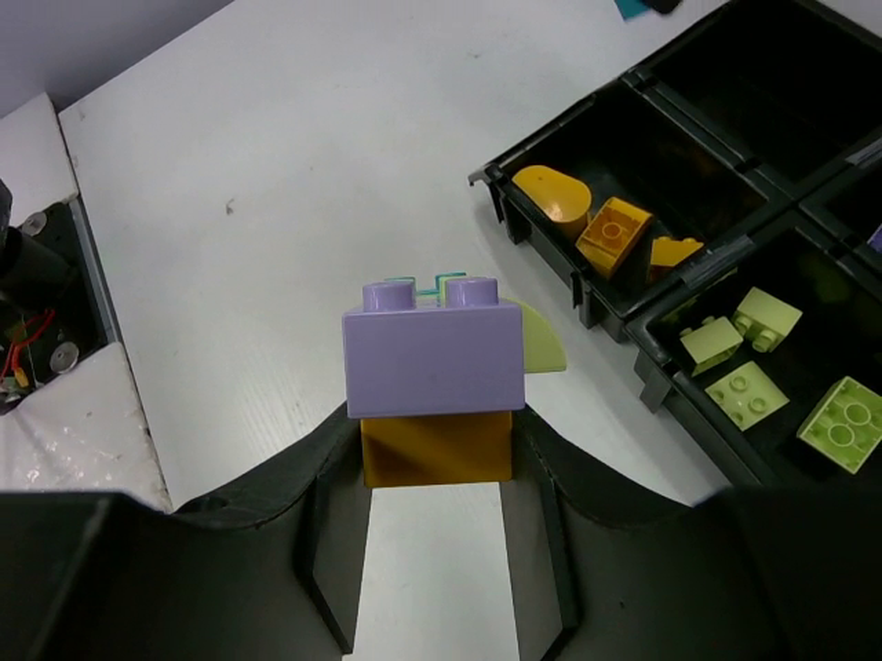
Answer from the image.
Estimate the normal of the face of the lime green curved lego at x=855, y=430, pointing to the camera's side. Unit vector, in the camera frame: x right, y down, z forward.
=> [-0.26, -0.37, -0.89]
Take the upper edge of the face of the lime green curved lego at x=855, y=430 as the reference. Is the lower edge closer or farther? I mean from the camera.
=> Closer.
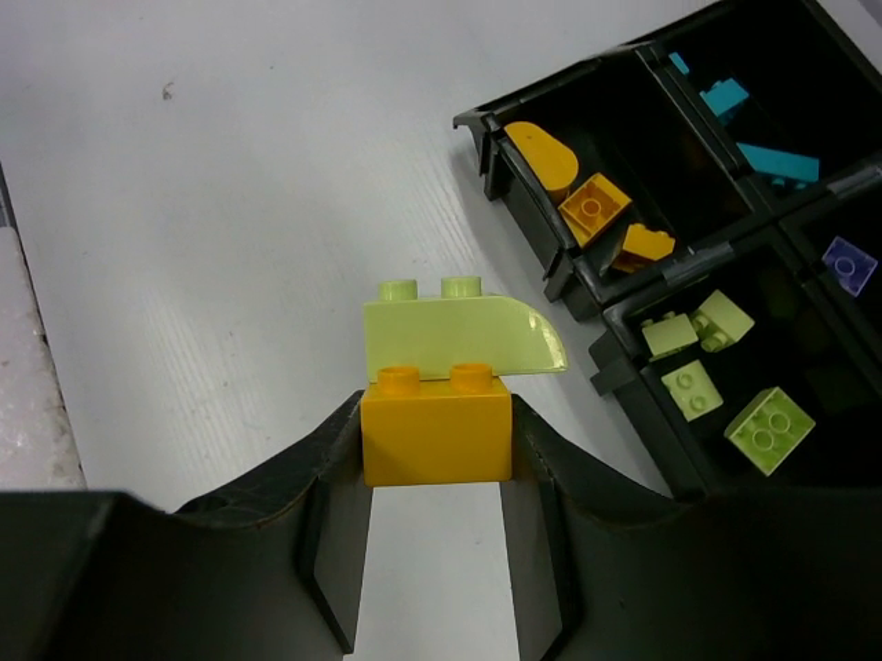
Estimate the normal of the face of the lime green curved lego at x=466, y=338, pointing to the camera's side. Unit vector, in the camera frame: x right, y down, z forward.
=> [0.02, 0.06, -1.00]
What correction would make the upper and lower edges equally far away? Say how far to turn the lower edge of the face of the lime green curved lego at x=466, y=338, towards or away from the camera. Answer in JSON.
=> {"turn": "towards", "degrees": 4}
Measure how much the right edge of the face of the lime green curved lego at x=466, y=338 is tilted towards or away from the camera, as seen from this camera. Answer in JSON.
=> {"direction": "away", "degrees": 4}
